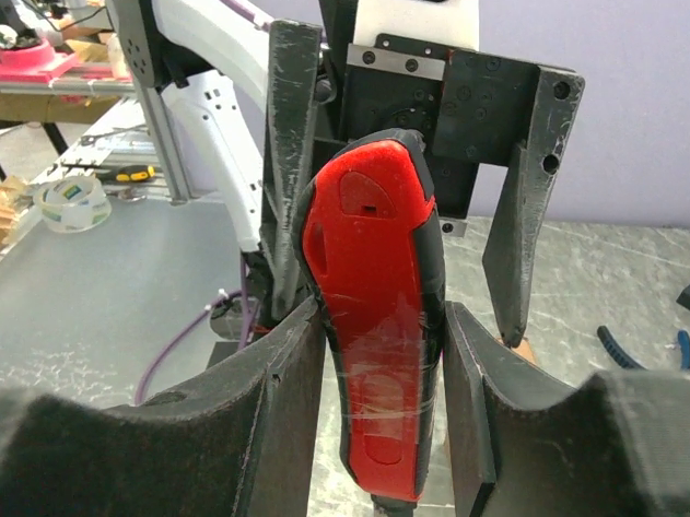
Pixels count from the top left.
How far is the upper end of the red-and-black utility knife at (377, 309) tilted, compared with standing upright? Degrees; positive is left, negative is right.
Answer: 6
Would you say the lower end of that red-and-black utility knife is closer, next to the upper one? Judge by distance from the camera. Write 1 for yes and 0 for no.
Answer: 0
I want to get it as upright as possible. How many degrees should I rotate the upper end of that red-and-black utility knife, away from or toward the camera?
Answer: Turn it toward the camera by 12°.
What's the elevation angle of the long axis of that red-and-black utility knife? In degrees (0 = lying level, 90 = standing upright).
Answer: 77°.
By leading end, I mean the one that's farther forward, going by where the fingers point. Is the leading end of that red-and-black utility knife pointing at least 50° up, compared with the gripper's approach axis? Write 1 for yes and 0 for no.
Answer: 1
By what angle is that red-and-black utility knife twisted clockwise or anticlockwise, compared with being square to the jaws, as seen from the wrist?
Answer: Anticlockwise by 3°.
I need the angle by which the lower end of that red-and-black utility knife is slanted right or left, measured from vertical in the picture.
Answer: Right by 6°.
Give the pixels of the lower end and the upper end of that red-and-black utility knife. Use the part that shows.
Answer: (398, 502) and (358, 131)
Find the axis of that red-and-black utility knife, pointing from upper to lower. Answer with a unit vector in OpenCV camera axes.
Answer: [0.12, 0.86, 0.50]
